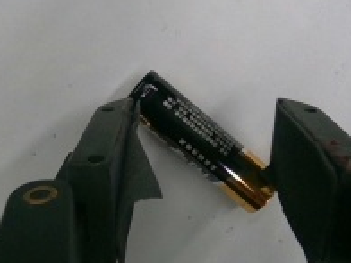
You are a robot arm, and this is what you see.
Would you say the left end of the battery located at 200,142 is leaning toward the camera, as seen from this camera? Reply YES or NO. YES
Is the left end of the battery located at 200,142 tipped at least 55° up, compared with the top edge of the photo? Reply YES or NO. NO
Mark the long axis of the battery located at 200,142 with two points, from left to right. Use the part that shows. 134,87 and 270,199
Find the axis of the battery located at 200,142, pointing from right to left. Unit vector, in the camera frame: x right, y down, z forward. [-0.77, -0.63, -0.08]
